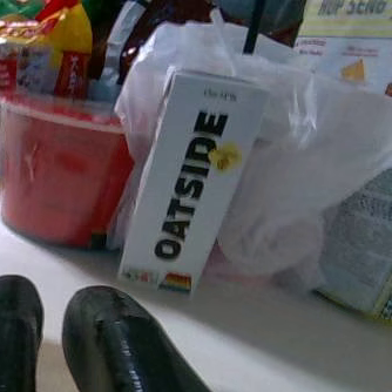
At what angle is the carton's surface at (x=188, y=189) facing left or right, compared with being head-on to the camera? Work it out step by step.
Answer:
Normal (right, down, forward): (0.10, 0.32, -0.94)
Result: Right by 5 degrees
